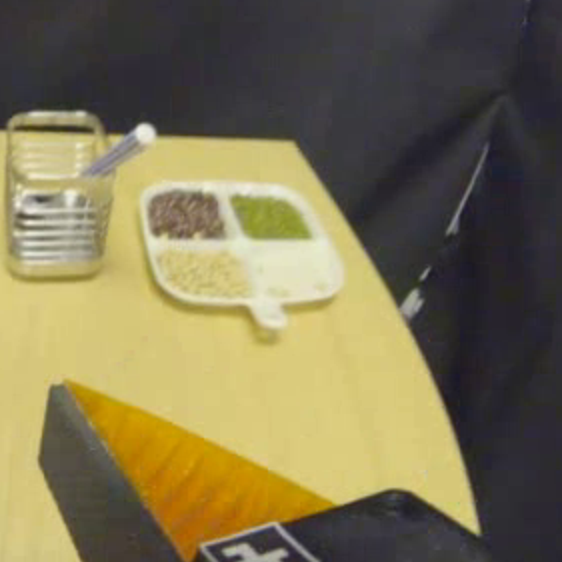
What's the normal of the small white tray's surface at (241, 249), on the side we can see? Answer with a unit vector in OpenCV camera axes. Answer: [0.27, -0.74, -0.61]
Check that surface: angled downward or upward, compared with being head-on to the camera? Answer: up
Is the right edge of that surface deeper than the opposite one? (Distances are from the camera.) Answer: yes
